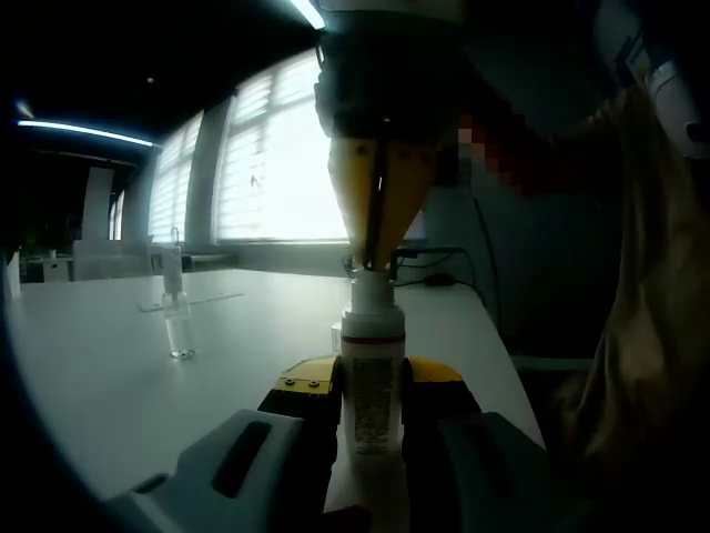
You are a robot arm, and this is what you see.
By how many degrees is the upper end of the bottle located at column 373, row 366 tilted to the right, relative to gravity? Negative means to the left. -2
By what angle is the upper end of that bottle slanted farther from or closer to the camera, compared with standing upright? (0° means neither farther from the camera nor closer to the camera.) 8° farther.
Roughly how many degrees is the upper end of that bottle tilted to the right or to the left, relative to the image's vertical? 1° left.
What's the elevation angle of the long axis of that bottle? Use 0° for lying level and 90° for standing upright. 82°.
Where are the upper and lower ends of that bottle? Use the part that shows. column 371, row 270 and column 374, row 460
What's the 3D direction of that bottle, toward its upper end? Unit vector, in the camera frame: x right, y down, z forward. (-0.02, -1.00, 0.06)
